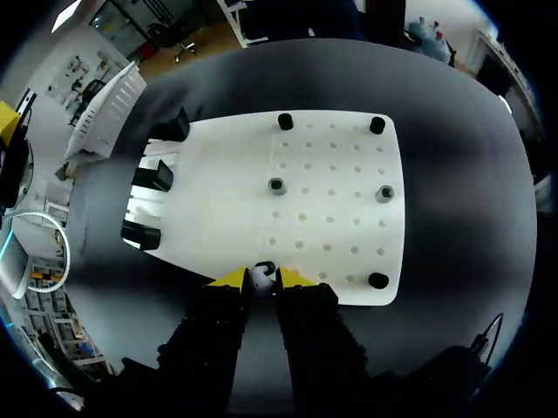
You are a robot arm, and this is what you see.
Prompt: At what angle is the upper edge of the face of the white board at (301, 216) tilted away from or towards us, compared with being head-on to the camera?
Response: away by 10 deg

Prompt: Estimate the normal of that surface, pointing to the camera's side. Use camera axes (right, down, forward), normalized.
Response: x=-0.22, y=-0.21, z=-0.95

